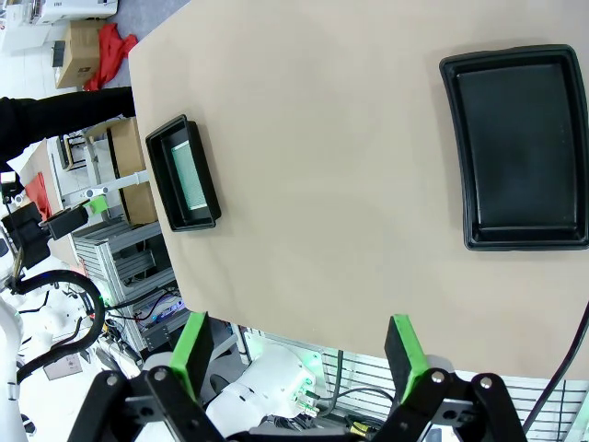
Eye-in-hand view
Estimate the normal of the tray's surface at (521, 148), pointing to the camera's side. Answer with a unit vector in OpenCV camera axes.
x=-0.56, y=0.29, z=-0.77
